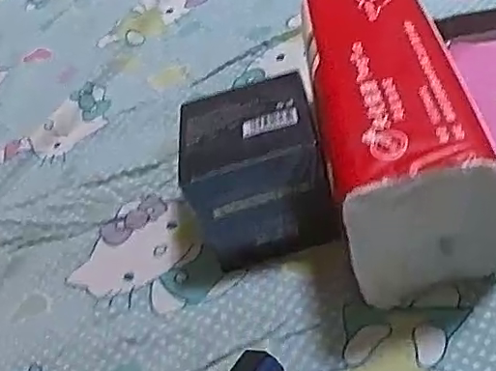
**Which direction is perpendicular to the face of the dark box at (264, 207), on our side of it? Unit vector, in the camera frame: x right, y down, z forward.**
(0.06, 0.61, -0.79)

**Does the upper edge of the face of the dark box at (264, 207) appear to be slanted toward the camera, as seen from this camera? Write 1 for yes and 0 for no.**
1

